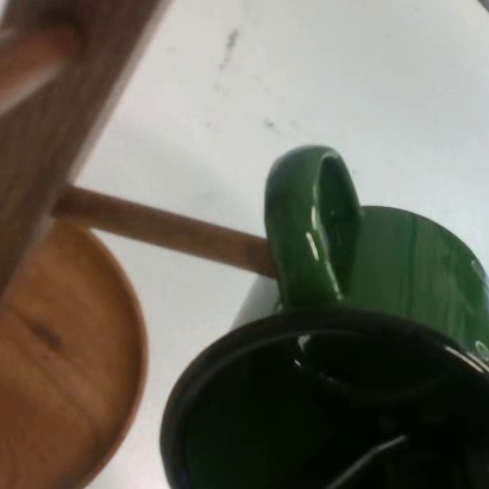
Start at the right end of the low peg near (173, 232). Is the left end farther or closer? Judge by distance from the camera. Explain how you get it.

Ends: left (57, 199); right (278, 261)
Axis, right to left (right, down, forward): [-0.94, -0.27, 0.23]
Result: Farther

